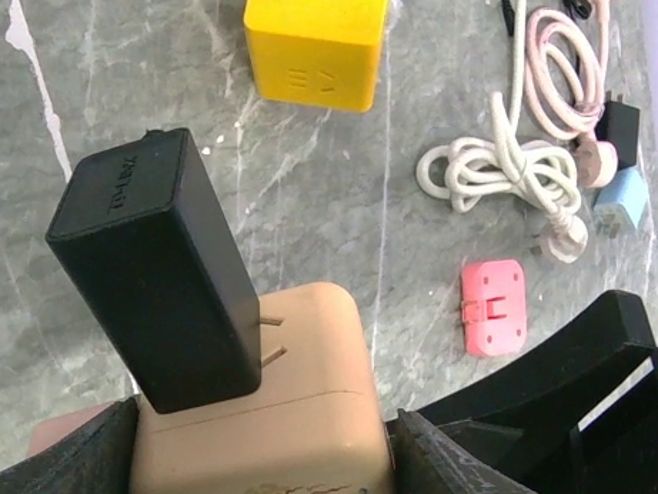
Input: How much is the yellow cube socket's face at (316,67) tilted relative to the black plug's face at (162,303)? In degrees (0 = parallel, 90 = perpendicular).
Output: 51°
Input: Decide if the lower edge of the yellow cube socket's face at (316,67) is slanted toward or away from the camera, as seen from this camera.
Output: away
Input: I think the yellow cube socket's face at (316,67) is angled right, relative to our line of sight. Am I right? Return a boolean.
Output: false
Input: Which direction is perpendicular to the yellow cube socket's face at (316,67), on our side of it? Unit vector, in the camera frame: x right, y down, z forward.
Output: x=-0.18, y=0.94, z=-0.28
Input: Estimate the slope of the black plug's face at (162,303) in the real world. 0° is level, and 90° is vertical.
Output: 44°
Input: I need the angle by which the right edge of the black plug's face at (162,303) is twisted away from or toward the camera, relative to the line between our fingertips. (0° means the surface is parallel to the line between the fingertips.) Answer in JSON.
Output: {"direction": "away", "degrees": 6}
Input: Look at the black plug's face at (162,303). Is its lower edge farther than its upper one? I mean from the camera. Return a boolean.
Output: true
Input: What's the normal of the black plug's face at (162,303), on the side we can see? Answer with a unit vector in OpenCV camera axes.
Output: x=0.14, y=0.42, z=-0.90
